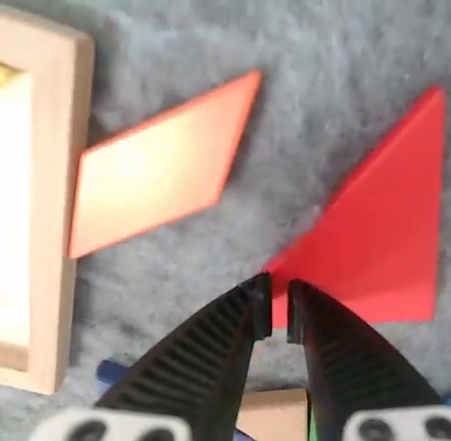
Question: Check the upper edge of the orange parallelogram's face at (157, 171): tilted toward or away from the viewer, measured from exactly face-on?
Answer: Toward the viewer

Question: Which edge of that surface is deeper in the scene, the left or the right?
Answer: The left edge

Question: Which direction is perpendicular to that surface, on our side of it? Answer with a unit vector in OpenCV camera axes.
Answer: [-0.19, 0.48, -0.86]

